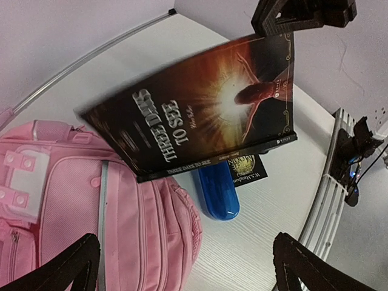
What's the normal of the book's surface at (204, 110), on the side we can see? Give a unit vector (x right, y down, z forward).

(0.21, 0.71, -0.68)

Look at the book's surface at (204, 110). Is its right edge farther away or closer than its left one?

Farther away

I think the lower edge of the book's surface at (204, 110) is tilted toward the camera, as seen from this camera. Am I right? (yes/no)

No

